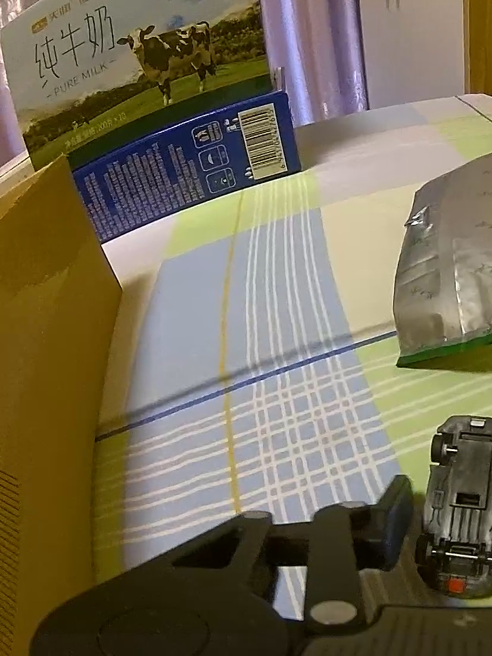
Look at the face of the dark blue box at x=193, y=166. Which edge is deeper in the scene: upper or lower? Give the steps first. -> Normal (right, down, forward): [0.04, 0.61, -0.79]
Result: Lower.
